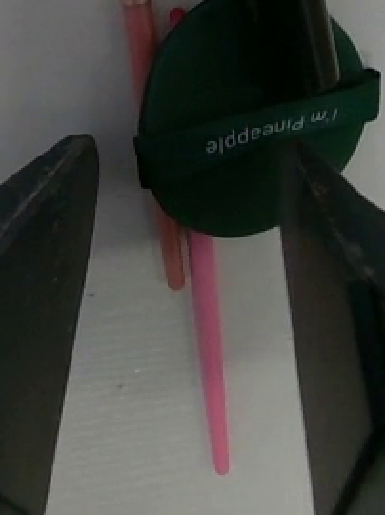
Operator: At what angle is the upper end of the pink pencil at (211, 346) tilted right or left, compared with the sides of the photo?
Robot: 5 degrees left
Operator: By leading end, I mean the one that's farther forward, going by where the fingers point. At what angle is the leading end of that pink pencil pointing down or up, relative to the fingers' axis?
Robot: 59 degrees up
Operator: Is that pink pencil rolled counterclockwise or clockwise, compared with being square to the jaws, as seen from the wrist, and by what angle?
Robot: 5 degrees counterclockwise
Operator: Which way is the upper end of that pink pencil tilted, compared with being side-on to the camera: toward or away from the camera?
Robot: toward the camera
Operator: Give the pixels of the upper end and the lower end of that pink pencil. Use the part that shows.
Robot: (200, 230) and (222, 474)
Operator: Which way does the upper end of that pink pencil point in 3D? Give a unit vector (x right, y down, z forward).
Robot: [-0.08, -0.83, -0.55]
